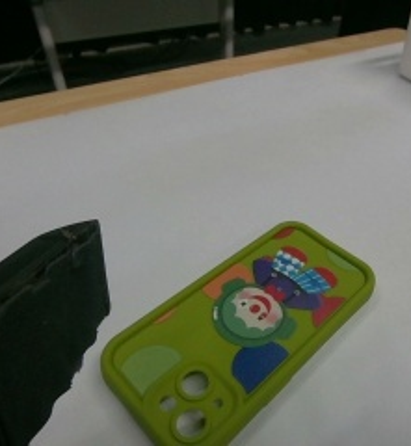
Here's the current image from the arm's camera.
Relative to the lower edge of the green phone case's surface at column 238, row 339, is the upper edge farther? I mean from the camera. Yes.
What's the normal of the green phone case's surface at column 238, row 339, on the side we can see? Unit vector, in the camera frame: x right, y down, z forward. (-0.03, -0.73, -0.68)
